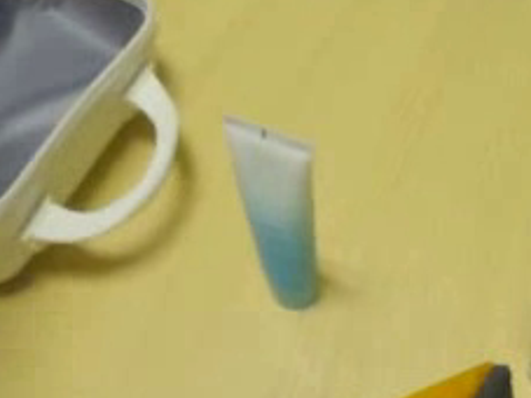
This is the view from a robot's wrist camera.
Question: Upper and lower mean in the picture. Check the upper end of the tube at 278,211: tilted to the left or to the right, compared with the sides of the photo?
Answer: To the left.

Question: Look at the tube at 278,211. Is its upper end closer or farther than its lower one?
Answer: Closer.

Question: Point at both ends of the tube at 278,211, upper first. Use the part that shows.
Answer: 259,113 and 302,308

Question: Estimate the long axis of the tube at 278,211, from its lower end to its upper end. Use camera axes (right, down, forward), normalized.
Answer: [-0.14, -0.73, -0.67]

